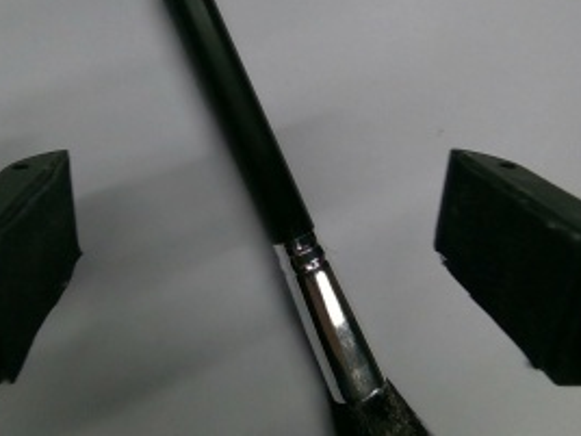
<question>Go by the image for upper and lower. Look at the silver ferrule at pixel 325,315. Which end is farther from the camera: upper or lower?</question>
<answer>The lower end.</answer>
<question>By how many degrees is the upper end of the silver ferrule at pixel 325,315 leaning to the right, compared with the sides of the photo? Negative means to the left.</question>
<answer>-22</answer>
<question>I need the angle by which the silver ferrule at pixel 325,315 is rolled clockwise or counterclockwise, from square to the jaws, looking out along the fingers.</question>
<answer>24 degrees counterclockwise.</answer>
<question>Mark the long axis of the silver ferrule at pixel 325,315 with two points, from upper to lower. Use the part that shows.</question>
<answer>294,238 and 361,400</answer>
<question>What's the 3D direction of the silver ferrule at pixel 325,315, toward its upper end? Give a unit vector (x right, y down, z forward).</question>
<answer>x=-0.37, y=-0.91, z=-0.18</answer>
